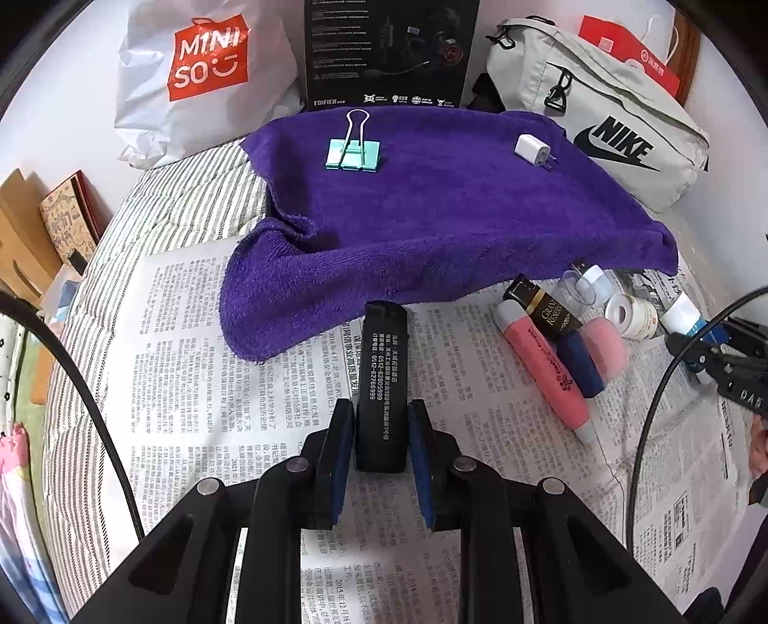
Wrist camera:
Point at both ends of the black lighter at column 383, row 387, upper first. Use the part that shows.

column 384, row 301 and column 382, row 473

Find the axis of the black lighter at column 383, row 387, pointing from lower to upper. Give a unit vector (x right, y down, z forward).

x=0.01, y=-0.84, z=0.54

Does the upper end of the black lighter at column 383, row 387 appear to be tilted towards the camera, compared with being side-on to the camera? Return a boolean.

False

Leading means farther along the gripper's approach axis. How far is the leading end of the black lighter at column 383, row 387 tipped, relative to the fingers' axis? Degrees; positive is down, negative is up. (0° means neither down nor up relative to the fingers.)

-46

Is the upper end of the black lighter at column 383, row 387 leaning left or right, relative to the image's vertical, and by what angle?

1° right

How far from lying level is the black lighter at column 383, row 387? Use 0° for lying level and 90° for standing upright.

0°

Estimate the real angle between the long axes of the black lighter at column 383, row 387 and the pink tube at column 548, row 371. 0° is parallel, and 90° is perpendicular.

27°

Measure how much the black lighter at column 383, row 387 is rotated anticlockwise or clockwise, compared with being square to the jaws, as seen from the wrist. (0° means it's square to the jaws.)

1° clockwise

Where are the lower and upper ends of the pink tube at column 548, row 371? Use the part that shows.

column 591, row 442 and column 500, row 303

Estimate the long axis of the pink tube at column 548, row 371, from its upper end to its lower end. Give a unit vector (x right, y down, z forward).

x=0.45, y=0.75, z=-0.48

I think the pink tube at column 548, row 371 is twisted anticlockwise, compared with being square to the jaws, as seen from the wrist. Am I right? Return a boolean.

True

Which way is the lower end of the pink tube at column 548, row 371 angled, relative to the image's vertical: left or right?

Right

